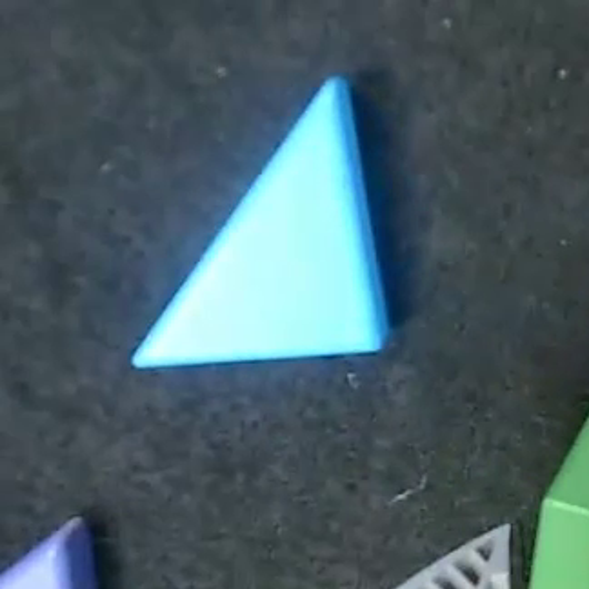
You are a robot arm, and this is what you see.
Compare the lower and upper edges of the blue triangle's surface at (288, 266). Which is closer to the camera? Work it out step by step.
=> Normal (right, down, forward): (-0.28, 0.27, -0.92)
Result: upper
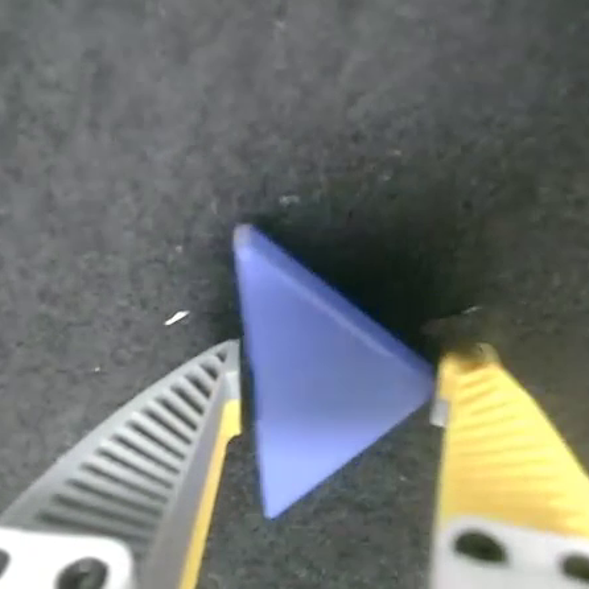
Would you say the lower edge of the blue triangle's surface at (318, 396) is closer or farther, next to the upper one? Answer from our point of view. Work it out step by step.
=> Normal (right, down, forward): (0.09, 0.59, -0.80)
Result: farther
